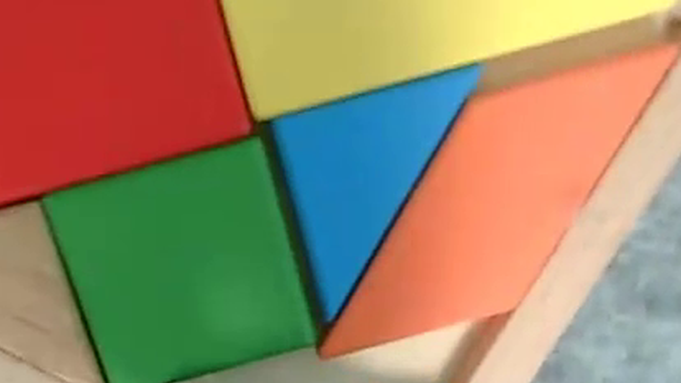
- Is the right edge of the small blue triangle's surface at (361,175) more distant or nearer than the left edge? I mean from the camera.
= More distant.
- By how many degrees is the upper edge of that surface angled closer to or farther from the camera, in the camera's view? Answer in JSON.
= {"direction": "closer", "degrees": 2}
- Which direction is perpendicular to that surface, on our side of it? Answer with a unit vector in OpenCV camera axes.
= (0.13, 0.06, -0.99)
